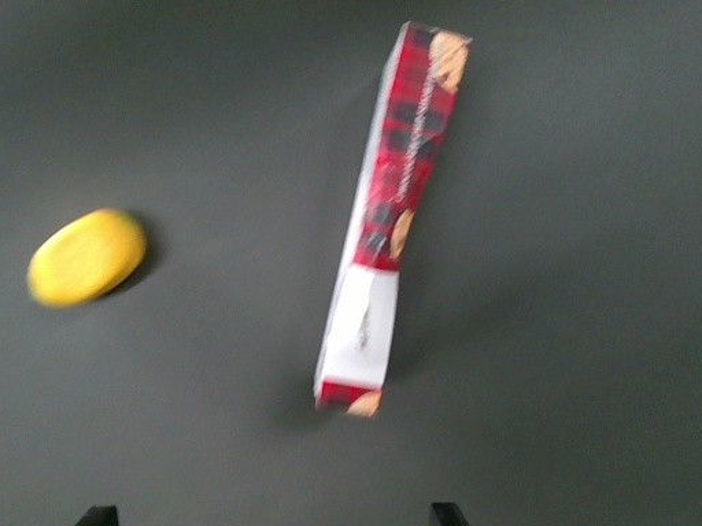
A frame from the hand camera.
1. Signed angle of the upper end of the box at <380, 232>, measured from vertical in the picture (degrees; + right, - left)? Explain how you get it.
Ends: upper <428, 25>; lower <338, 410>
Result: 13
